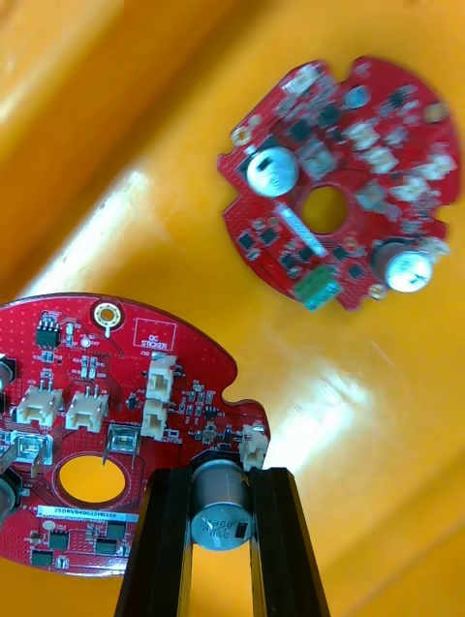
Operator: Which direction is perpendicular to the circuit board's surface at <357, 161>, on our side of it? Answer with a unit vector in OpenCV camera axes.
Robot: (-0.03, 0.42, -0.91)
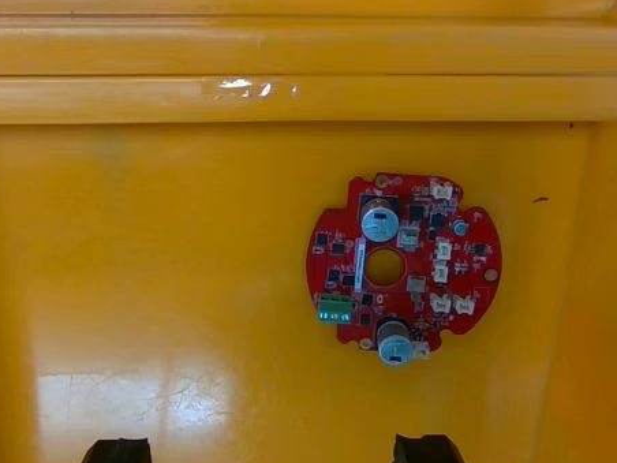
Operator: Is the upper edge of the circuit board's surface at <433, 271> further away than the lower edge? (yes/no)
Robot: no
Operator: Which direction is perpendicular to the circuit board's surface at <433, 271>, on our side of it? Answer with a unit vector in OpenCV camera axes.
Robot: (-0.07, 0.32, -0.95)
